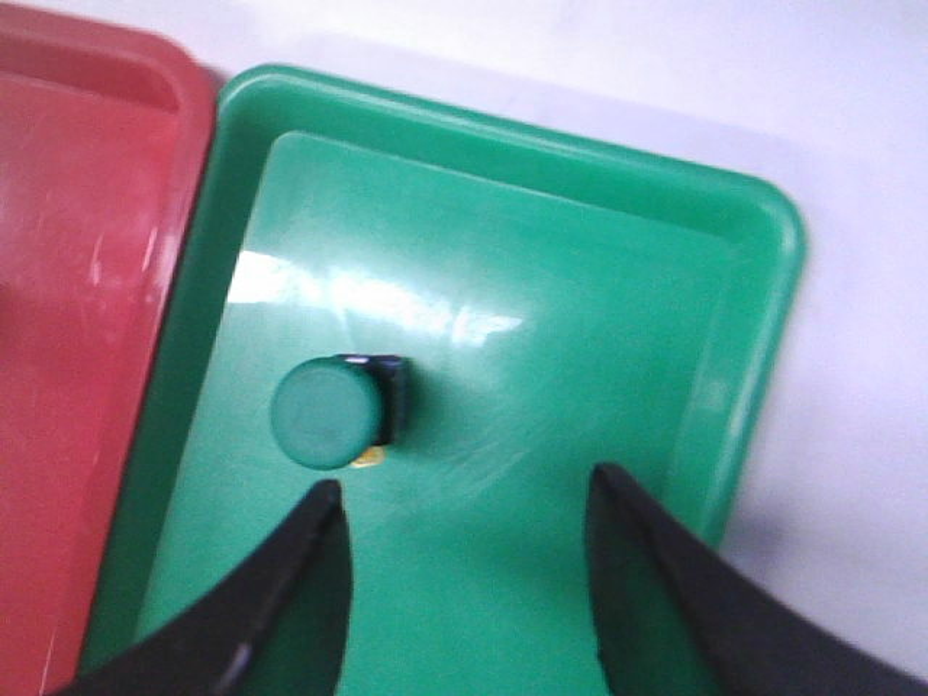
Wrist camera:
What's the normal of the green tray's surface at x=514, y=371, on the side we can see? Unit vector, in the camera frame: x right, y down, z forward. [-0.07, -0.01, -1.00]
